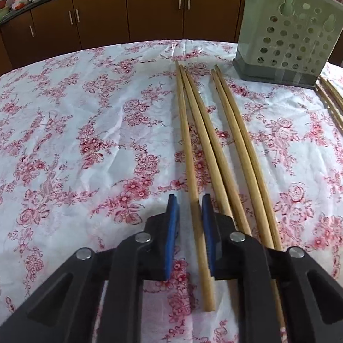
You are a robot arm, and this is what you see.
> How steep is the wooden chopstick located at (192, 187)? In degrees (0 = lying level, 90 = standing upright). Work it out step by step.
Ends: upper (176, 61); lower (209, 311)
Axis, lower to upper (right, down, forward): x=-0.06, y=-0.86, z=0.51
Up: x=-0.02, y=-0.51, z=-0.86
Result: 0°.
